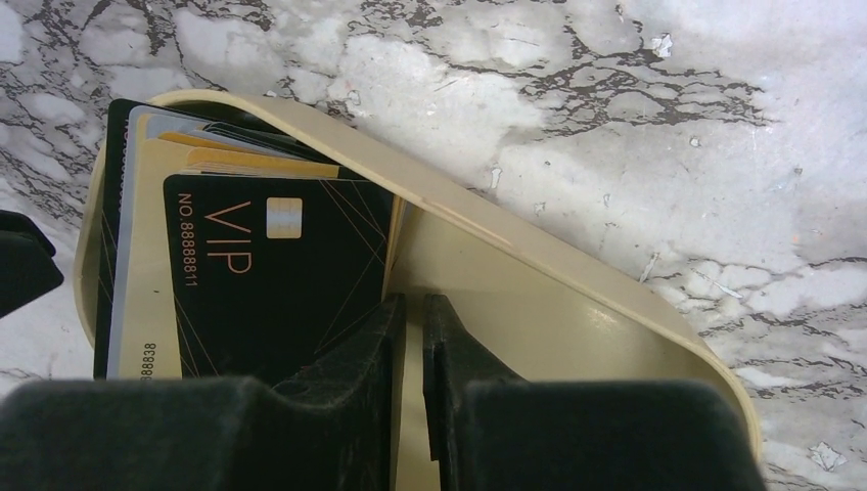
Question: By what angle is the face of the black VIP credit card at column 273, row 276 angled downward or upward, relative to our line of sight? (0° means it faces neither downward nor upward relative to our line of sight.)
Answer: 27 degrees down

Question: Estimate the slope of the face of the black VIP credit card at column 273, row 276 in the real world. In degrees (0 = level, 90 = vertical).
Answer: 28 degrees

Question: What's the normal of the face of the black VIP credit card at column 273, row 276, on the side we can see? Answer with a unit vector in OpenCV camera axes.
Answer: (0.28, 0.40, -0.87)

